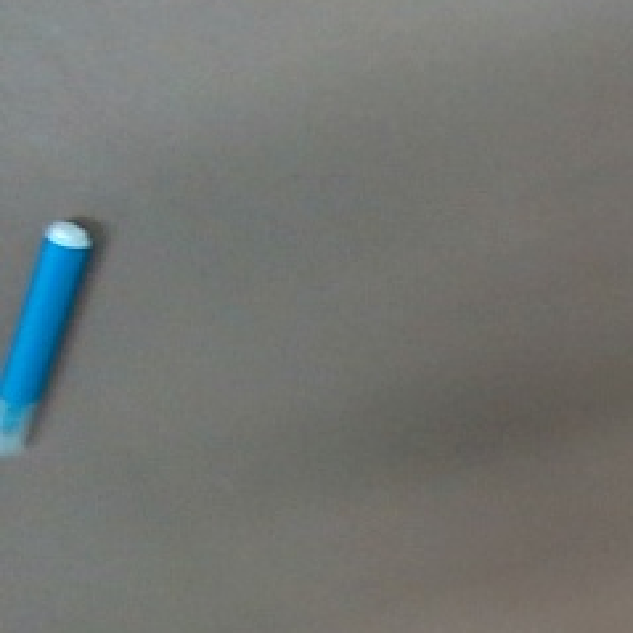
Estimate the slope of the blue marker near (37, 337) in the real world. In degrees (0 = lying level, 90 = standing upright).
3 degrees.

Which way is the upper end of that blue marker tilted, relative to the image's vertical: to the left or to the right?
To the right.

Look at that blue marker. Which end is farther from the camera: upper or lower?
The lower end.

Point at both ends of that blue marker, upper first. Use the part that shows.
(72, 223) and (2, 451)

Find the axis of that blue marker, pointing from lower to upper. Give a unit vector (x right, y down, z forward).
[0.35, -0.77, -0.54]

